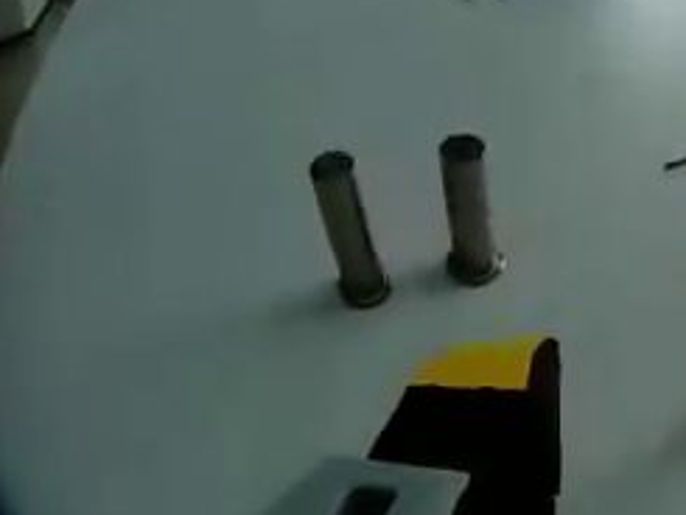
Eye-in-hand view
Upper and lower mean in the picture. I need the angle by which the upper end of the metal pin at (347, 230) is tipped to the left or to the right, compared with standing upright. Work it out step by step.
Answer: Ends: upper (328, 152); lower (371, 307)
Axis, lower to upper (right, down, forward): x=-0.22, y=-0.72, z=-0.66
Up: x=-0.22, y=-0.69, z=-0.68
Result: 0°.
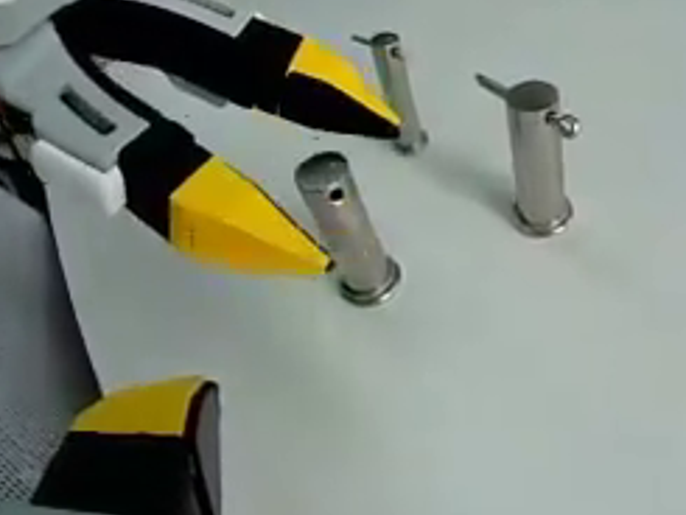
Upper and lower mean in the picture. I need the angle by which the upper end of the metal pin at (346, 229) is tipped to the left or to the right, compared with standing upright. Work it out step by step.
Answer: Ends: upper (315, 155); lower (379, 303)
Axis, lower to upper (right, down, forward): x=-0.28, y=-0.61, z=-0.74
Up: x=-0.28, y=-0.62, z=-0.73
Result: 0°.
